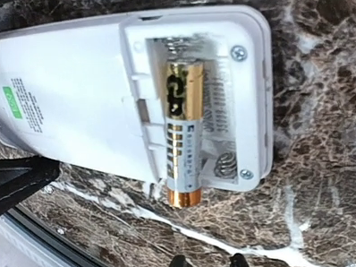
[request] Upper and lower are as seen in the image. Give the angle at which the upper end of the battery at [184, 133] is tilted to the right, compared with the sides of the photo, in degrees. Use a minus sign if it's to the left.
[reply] 1
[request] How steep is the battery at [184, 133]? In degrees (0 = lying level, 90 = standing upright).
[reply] 15 degrees
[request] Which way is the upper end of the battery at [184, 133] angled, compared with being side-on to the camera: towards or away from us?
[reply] towards us
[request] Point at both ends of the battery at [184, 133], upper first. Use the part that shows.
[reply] [186, 60] and [182, 207]
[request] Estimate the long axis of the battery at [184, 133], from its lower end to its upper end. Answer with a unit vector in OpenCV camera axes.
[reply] (0.02, -0.94, -0.34)
